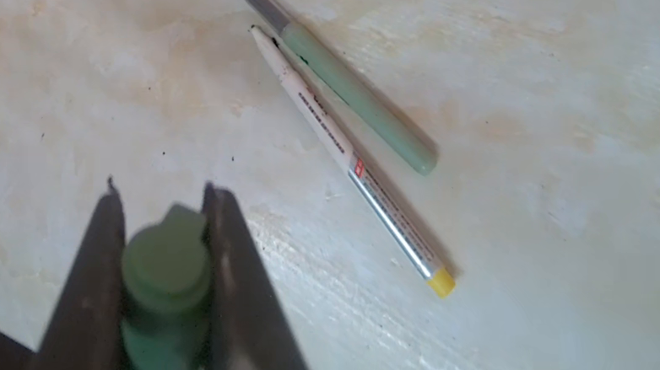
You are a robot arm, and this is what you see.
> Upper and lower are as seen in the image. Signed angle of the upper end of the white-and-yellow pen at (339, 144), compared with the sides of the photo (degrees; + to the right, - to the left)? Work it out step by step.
Ends: upper (251, 26); lower (450, 292)
Result: -37
